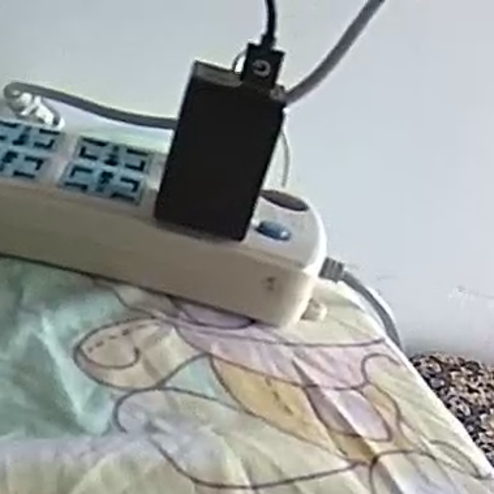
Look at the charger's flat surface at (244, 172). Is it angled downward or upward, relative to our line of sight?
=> Downward.
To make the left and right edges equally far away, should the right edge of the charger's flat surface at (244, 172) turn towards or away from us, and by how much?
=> Turn it 1° away from us.
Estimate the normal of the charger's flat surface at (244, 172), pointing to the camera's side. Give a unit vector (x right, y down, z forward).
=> x=-0.02, y=0.40, z=-0.91
